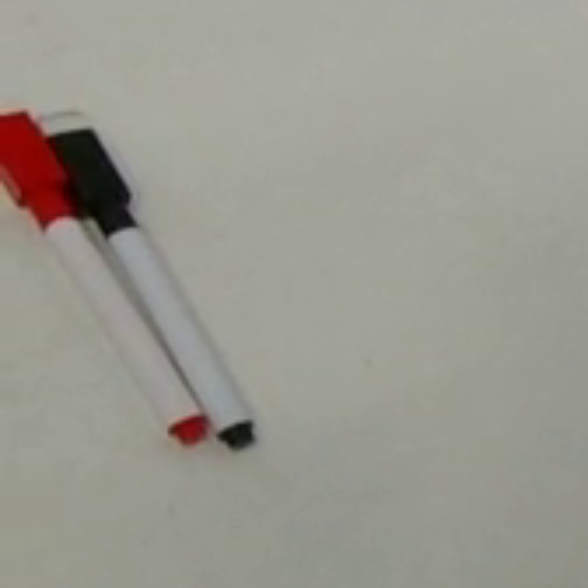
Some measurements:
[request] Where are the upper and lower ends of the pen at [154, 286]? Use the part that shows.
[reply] [55, 114] and [246, 446]
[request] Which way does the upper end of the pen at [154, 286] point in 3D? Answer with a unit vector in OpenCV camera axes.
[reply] [-0.42, -0.85, 0.31]
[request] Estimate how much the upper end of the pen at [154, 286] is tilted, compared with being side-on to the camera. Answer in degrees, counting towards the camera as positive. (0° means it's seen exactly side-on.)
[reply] -20
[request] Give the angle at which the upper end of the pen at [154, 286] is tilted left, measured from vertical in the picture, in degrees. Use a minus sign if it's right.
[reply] 30
